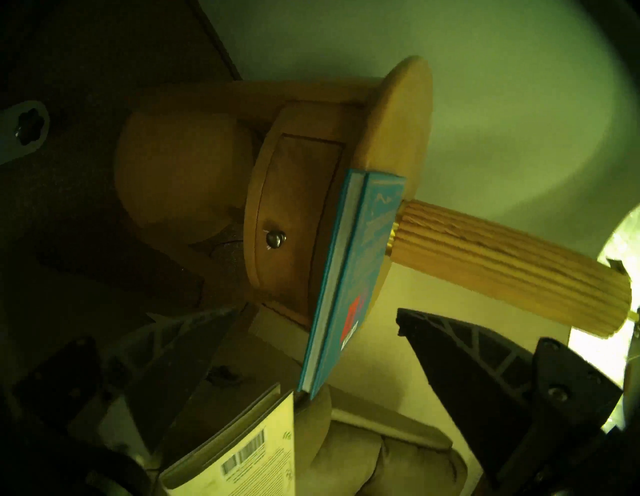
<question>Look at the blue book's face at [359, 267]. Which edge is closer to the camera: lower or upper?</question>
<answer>upper</answer>
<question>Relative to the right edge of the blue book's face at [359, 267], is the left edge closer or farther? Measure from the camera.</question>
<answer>closer</answer>
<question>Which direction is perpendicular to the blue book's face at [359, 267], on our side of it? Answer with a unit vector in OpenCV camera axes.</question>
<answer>x=0.86, y=0.32, z=-0.39</answer>
